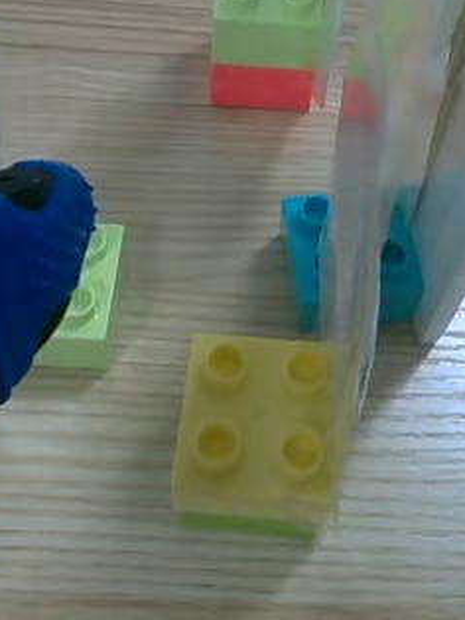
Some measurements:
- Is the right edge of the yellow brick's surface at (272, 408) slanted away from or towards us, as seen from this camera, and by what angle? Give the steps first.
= Normal (right, down, forward): (-0.05, -0.42, -0.90)
Result: 1 degree towards us.
